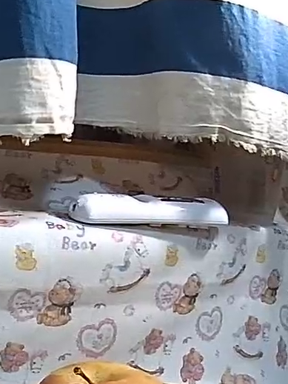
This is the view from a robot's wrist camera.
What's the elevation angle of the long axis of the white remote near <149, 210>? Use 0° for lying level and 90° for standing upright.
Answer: 1°
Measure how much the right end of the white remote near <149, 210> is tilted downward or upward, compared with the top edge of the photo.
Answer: 3° down
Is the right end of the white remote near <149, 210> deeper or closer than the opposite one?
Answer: Deeper
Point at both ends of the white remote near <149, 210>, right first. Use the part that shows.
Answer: <228, 215> and <70, 207>
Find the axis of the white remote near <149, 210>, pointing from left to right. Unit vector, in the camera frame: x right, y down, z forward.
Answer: x=0.89, y=0.03, z=0.46
